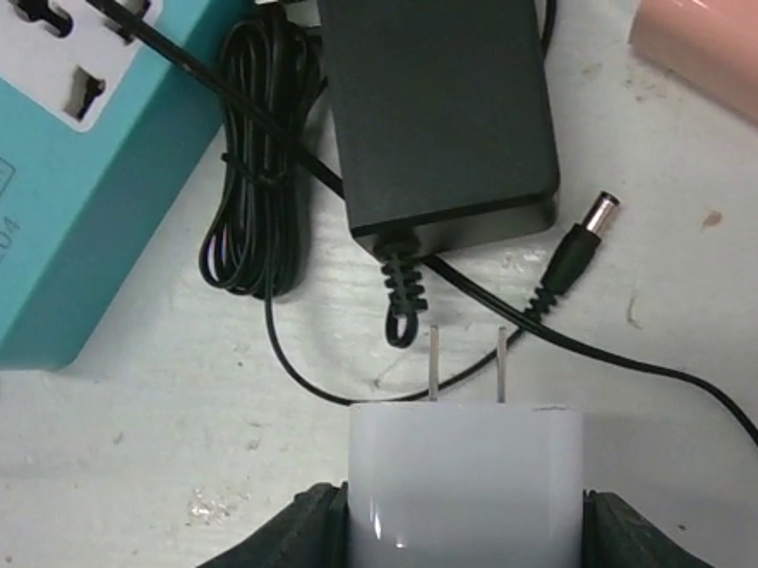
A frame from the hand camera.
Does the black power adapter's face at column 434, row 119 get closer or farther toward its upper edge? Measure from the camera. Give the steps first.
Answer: Normal (right, down, forward): x=-0.17, y=-0.14, z=-0.97
Result: Farther.
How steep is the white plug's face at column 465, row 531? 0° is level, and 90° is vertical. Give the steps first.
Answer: Normal (right, down, forward): x=-0.15, y=-0.22, z=-0.96
Up: x=-0.21, y=-0.07, z=-0.98
Result: 9 degrees.
